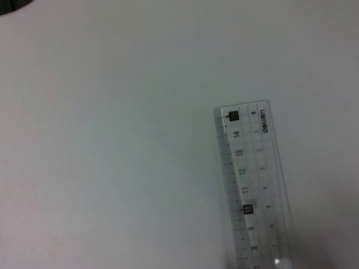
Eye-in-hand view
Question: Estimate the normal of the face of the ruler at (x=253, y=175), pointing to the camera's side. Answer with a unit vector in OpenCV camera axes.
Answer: x=-0.06, y=0.02, z=-1.00

